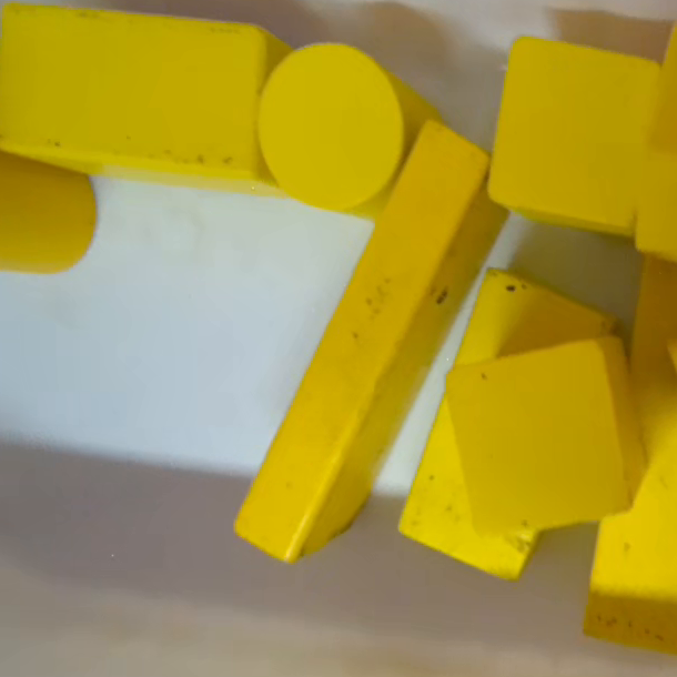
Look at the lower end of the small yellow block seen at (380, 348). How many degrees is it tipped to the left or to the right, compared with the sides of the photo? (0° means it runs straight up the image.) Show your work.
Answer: Ends: lower (276, 557); upper (480, 150)
Result: Left by 27°
